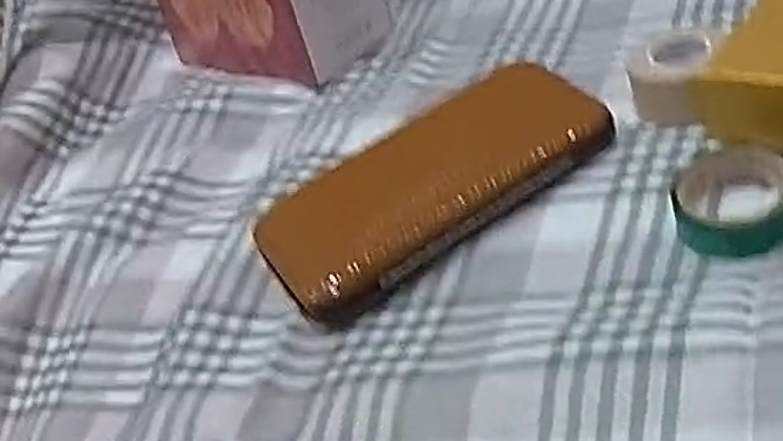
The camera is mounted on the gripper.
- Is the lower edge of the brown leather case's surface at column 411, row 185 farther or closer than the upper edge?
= closer
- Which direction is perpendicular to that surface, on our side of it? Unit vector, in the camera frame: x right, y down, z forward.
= [-0.34, -0.73, -0.59]
